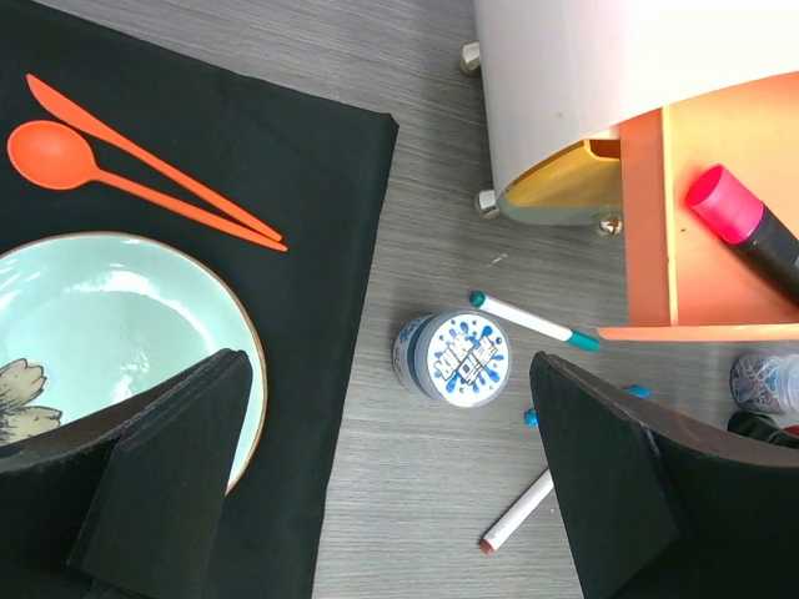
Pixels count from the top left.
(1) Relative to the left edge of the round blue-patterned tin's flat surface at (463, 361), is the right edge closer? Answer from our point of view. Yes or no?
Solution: No.
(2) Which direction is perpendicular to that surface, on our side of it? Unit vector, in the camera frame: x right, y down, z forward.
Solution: [0.30, -0.08, -0.95]
